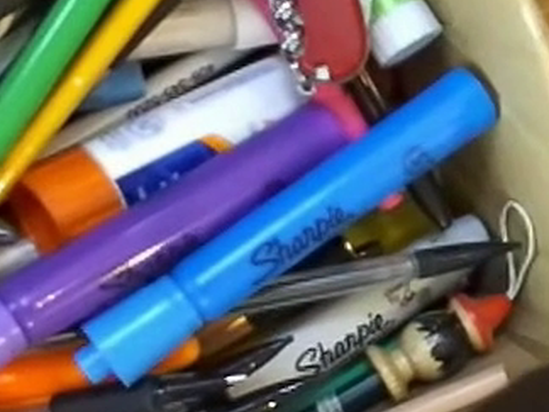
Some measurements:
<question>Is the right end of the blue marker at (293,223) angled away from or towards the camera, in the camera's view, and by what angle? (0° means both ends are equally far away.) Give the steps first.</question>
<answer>Ends: right (487,87); left (81,371)
Axis, left to right (right, down, forward): (0.80, -0.57, 0.17)
Result: away from the camera by 10 deg</answer>
